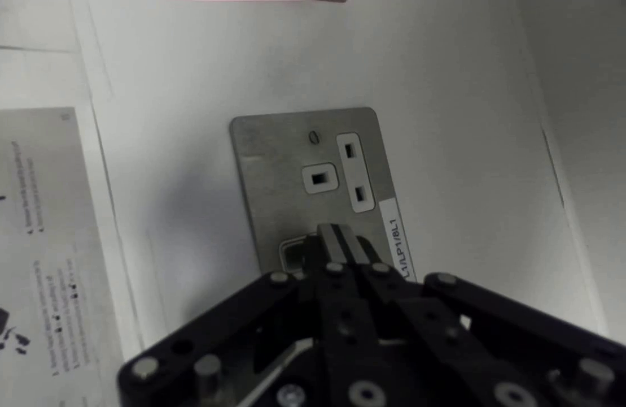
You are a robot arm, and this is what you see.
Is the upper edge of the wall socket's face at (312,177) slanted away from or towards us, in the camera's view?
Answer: Away.
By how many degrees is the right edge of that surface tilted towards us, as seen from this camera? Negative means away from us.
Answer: -35
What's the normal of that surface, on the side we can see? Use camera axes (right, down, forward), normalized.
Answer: (0.56, -0.15, -0.82)
